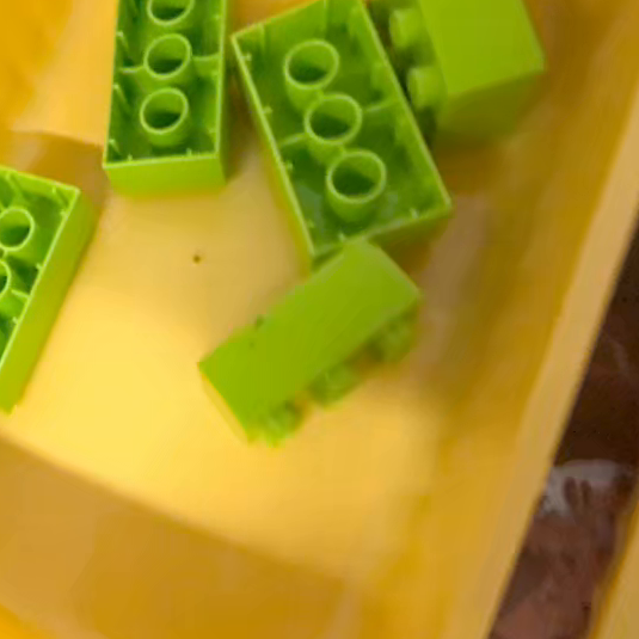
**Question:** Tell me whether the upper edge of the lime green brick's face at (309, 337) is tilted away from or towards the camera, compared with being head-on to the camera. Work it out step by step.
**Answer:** Normal (right, down, forward): x=0.04, y=-0.24, z=-0.97
Result: away

